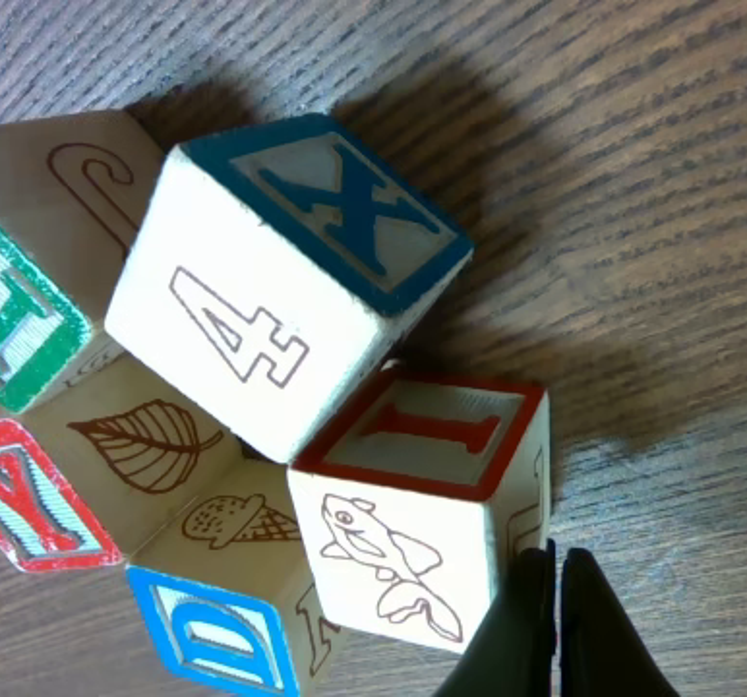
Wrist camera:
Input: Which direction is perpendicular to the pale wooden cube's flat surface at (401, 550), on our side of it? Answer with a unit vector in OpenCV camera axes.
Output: [-0.47, 0.42, -0.77]
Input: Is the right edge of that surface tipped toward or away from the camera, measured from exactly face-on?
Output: toward the camera
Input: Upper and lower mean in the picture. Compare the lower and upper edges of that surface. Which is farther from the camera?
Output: the lower edge
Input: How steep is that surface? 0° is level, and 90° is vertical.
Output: 2 degrees
